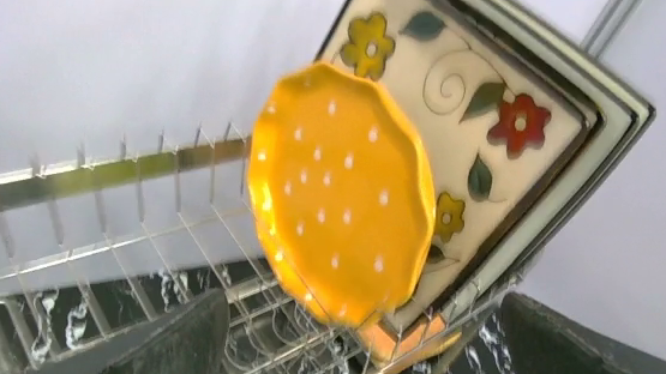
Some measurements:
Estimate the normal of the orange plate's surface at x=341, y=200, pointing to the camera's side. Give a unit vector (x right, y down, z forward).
x=-0.73, y=0.12, z=-0.67

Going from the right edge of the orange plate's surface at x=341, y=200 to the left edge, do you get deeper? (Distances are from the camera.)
yes

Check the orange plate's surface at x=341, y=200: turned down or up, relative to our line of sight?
down

